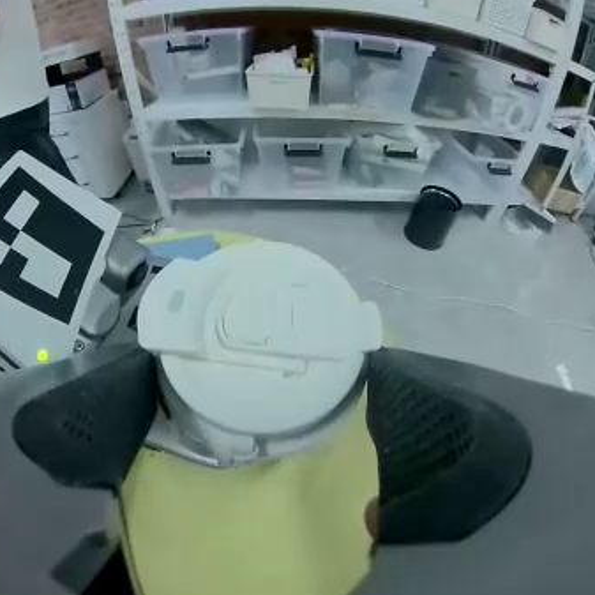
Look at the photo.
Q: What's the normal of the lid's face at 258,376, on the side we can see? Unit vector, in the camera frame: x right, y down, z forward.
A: (0.19, -0.26, -0.95)
